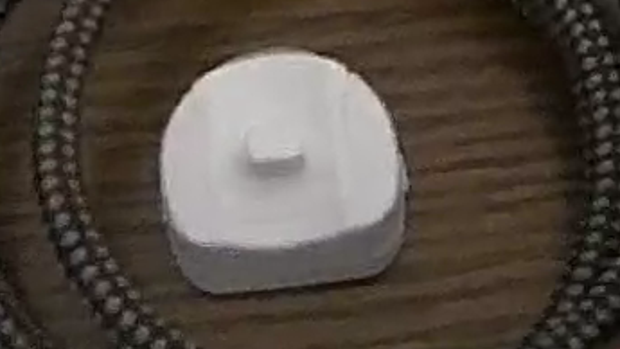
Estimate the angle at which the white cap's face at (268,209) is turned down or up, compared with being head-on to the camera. up by 22°
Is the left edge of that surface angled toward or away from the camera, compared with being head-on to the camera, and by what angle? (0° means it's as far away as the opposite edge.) away by 7°
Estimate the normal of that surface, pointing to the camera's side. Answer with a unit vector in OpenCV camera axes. (-0.08, -0.40, -0.91)
